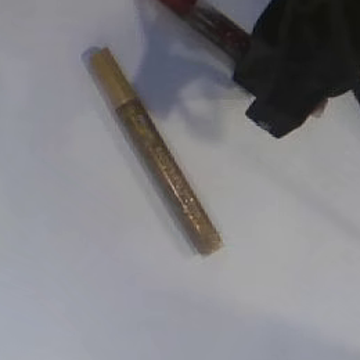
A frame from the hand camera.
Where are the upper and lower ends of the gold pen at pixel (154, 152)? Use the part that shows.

(95, 52) and (213, 252)

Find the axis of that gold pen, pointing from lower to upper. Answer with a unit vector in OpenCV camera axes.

[-0.50, -0.86, -0.11]

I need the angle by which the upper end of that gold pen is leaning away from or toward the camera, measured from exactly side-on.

toward by 3°

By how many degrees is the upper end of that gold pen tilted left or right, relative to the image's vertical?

left by 31°

